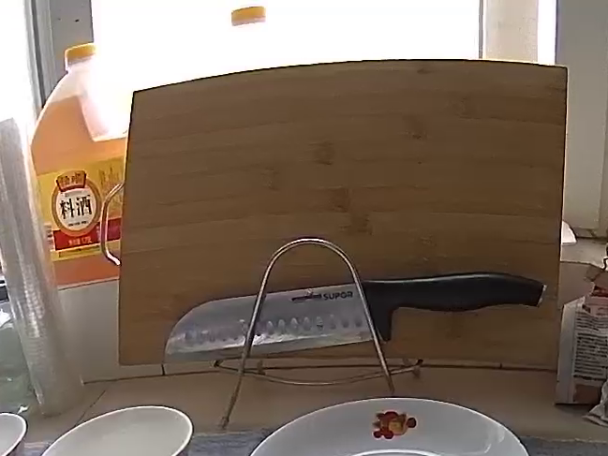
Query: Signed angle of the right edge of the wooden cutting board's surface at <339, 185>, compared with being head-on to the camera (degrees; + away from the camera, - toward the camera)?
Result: -12
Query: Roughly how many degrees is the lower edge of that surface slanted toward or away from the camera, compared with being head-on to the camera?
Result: 14 degrees toward the camera
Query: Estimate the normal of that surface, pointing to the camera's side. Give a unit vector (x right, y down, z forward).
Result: [-0.26, -0.17, -0.95]
